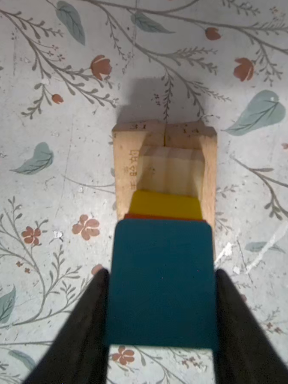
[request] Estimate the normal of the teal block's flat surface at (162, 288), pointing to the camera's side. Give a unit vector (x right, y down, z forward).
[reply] [-0.07, -0.15, -0.99]
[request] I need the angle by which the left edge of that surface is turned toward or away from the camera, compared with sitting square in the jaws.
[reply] 1° away from the camera
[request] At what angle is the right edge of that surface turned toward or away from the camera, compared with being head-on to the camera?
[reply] 1° toward the camera
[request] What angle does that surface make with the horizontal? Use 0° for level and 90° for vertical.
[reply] 35°
